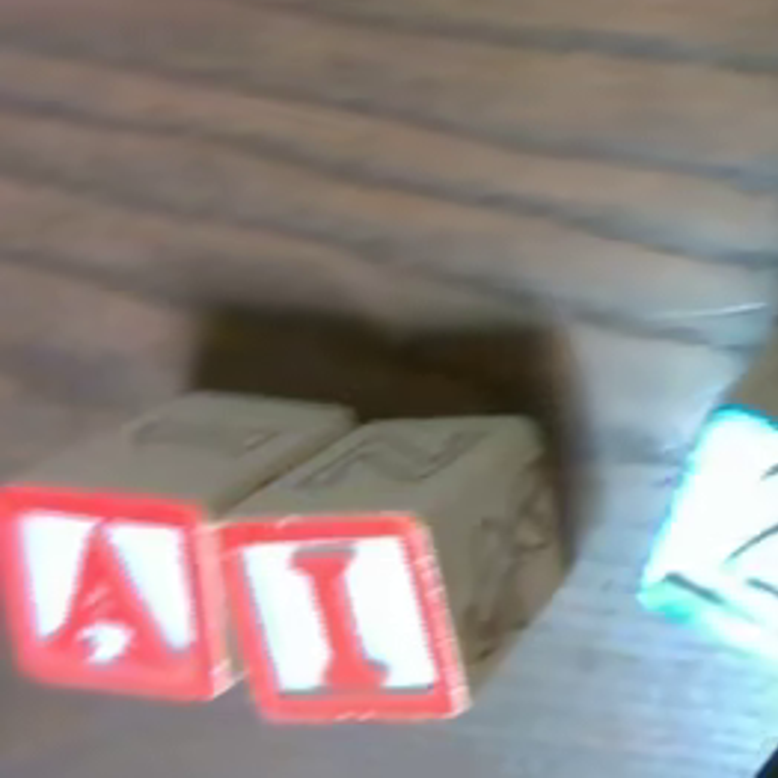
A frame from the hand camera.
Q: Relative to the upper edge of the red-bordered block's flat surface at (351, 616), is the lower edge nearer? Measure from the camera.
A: no
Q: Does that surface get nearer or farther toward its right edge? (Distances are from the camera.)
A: nearer
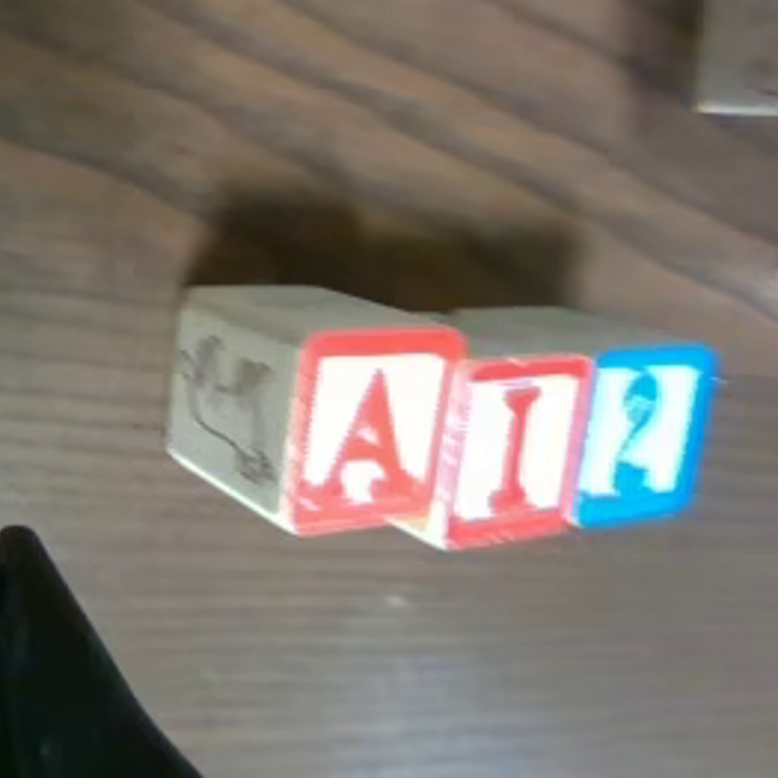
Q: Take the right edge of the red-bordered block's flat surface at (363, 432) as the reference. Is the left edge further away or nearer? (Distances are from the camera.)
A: nearer
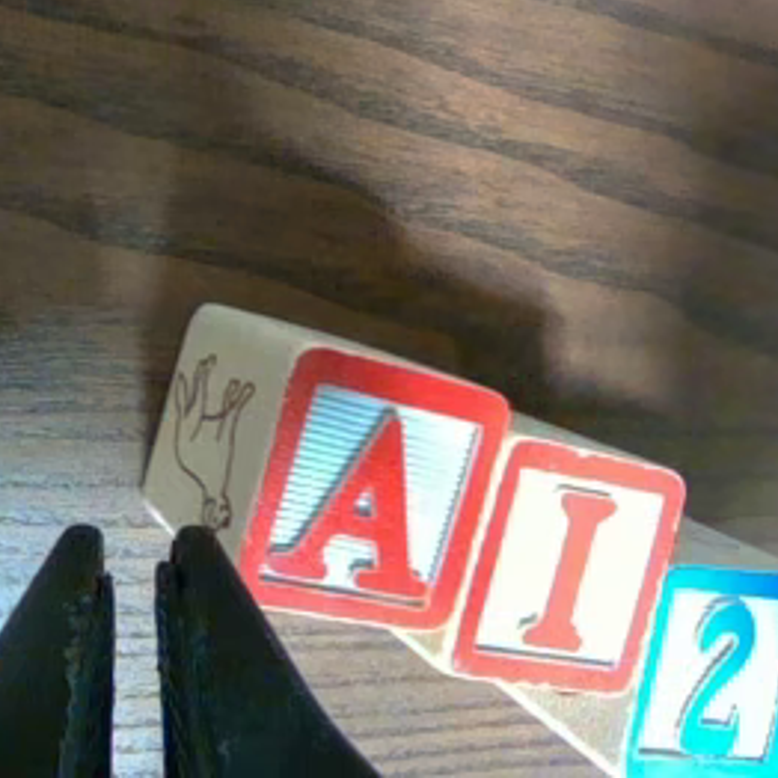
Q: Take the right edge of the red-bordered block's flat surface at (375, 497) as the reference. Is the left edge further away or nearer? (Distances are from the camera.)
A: nearer
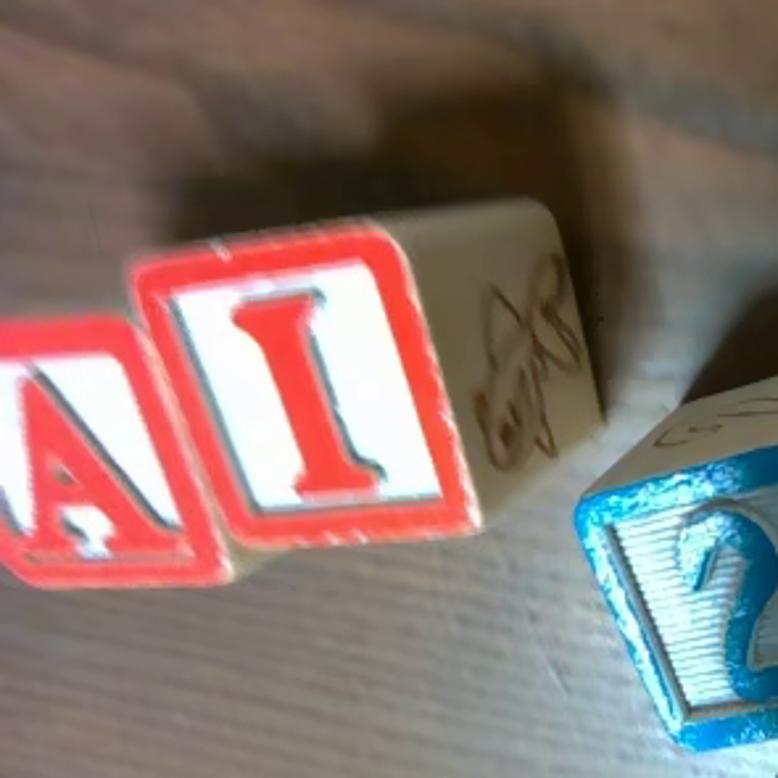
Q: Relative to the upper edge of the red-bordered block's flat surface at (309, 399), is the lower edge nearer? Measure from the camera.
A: no
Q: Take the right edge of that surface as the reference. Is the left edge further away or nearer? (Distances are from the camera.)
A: further away
